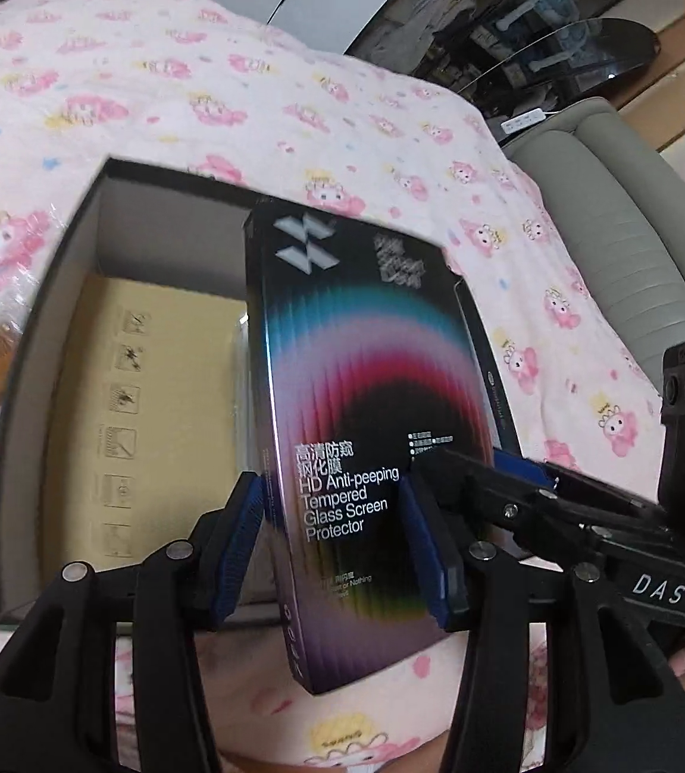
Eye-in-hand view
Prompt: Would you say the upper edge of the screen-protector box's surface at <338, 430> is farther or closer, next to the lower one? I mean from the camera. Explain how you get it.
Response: Normal (right, down, forward): x=0.47, y=-0.23, z=-0.85
Result: farther

